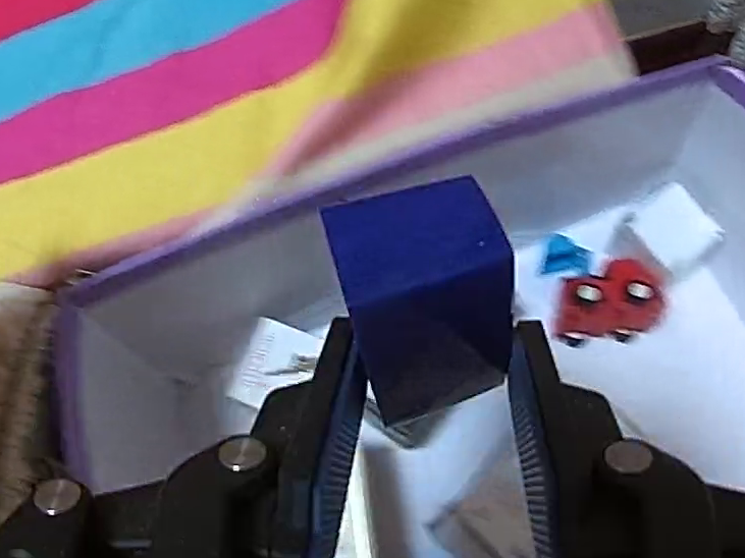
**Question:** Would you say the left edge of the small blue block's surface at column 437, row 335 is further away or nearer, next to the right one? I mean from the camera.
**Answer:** nearer

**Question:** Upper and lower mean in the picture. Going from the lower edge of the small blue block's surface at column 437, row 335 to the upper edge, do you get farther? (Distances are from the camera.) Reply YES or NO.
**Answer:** NO

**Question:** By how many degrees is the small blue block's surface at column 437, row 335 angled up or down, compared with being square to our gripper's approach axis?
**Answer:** down by 29°

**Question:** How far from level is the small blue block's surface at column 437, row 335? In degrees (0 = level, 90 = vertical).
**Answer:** 79°

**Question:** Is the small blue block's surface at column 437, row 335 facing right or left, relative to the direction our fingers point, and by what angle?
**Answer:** right by 22°

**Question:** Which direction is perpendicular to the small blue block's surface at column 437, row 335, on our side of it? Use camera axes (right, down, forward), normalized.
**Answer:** [0.26, 0.76, -0.59]

